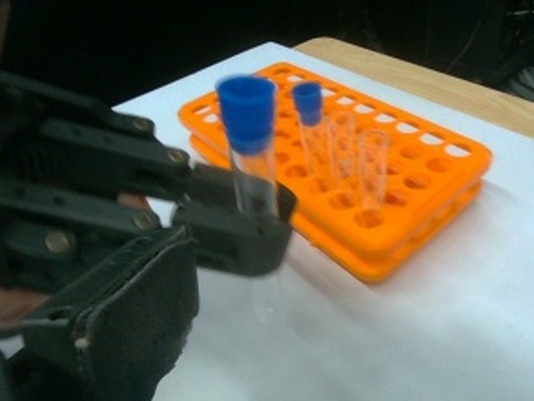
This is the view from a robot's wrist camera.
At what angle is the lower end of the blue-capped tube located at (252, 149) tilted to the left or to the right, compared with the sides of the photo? 7° to the right.
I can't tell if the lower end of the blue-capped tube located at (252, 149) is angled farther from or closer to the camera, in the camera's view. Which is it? Farther from the camera.
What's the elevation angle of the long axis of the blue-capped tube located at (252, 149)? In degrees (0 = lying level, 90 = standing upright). 82°.
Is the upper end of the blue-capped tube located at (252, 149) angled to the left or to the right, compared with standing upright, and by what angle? 7° to the right.
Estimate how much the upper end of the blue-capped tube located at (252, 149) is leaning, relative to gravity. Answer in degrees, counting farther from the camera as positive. -2
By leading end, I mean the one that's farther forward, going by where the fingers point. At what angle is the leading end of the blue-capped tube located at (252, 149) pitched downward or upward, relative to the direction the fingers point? 63° downward.
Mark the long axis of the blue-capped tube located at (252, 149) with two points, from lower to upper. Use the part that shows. (261, 217) and (243, 77)
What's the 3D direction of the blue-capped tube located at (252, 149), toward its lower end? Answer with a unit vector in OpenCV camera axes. (0.08, 0.74, 0.67)
